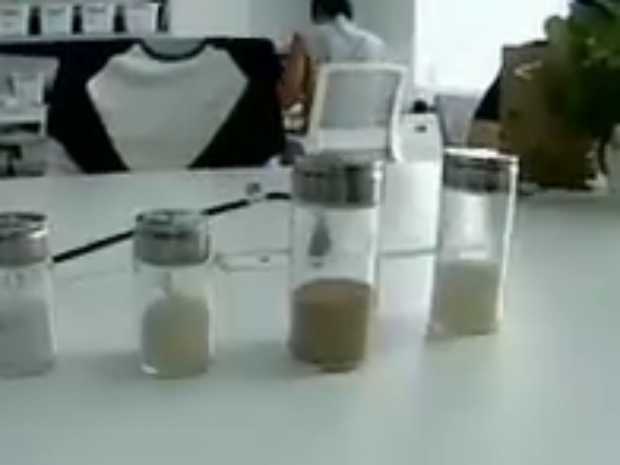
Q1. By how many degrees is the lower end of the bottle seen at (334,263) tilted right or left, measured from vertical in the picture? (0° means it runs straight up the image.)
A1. left by 1 degree

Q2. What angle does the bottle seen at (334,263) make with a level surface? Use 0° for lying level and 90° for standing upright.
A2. 87 degrees

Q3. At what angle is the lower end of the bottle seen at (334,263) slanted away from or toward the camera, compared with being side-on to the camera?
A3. away from the camera by 14 degrees

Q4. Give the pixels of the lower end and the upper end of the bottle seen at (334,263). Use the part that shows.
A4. (330,368) and (335,157)

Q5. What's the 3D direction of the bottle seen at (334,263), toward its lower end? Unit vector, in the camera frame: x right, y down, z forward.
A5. x=-0.01, y=0.98, z=0.19

